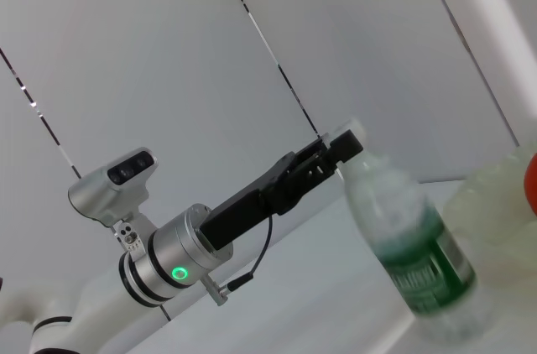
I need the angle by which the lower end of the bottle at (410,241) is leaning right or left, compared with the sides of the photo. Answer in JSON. {"direction": "right", "degrees": 30}
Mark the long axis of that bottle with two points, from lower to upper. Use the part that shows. (468,341) and (359,153)
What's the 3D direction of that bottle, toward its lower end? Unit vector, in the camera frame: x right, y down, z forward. (0.49, 0.87, 0.01)
